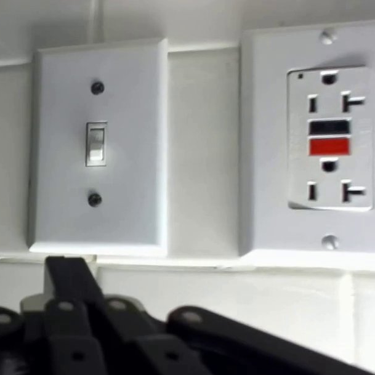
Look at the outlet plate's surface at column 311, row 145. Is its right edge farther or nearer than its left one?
farther
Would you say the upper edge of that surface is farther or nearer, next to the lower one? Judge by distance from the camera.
farther
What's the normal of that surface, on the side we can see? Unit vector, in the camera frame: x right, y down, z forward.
x=0.14, y=-0.20, z=-0.97
